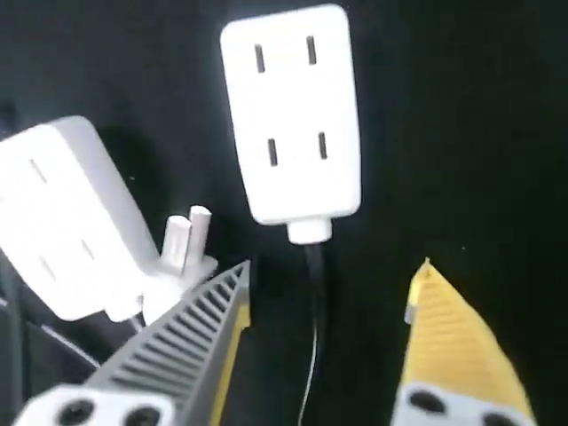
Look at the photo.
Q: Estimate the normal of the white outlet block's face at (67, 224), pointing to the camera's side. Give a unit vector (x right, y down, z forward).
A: x=-0.02, y=0.25, z=-0.97
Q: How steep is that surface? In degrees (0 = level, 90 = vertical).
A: 2°.
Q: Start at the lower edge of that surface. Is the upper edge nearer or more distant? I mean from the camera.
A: Nearer.
